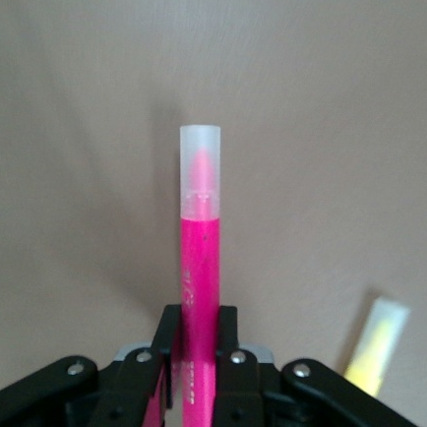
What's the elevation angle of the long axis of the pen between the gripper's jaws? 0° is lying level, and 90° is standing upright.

1 degree

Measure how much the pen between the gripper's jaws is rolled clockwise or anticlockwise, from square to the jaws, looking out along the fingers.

clockwise by 1 degree

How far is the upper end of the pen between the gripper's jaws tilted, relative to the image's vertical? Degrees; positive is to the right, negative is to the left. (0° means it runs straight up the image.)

0

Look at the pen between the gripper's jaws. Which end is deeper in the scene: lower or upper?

the lower end

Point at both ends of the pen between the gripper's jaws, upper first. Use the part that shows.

(199,125) and (199,426)

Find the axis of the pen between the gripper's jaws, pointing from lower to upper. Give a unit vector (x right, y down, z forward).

[0.00, -0.99, -0.14]

